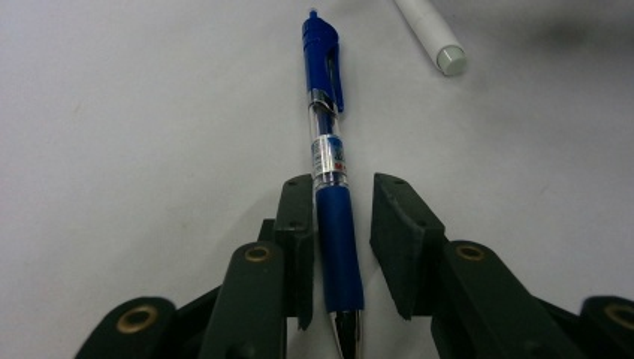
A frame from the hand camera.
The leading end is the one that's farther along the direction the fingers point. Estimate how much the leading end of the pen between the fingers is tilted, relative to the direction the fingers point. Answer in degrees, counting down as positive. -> -44
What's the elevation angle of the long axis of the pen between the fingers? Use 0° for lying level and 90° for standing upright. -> 0 degrees
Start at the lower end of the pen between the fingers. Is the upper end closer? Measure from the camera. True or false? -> false
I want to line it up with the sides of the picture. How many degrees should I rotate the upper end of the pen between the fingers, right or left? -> turn it right by 5 degrees
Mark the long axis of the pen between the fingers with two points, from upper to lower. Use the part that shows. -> (316, 9) and (347, 358)
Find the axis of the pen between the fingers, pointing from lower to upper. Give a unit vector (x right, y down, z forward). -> [-0.06, -0.88, 0.47]
